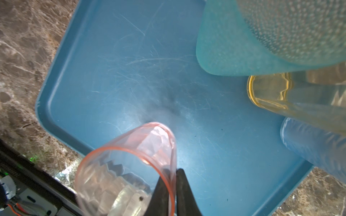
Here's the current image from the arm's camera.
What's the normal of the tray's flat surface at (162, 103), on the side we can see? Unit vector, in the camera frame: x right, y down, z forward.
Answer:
(-0.02, 0.18, -0.98)
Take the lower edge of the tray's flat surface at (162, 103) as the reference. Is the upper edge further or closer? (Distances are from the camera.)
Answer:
Closer.
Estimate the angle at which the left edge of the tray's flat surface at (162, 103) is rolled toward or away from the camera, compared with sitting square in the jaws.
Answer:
2 degrees away from the camera.
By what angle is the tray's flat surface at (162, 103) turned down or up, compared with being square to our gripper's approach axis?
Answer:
17 degrees up.
